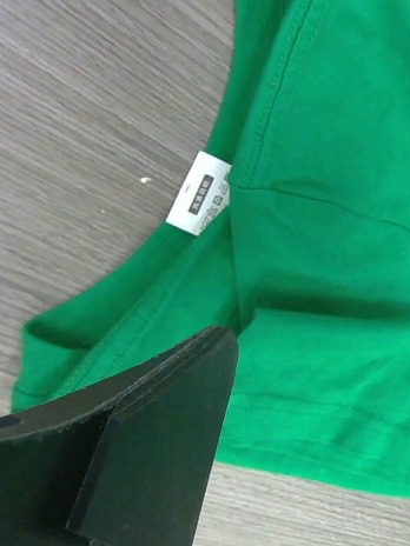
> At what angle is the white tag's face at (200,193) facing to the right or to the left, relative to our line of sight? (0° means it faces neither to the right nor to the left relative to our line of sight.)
To the left by 3°
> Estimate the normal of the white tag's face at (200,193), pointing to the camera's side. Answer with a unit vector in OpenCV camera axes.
x=-0.04, y=0.07, z=-1.00
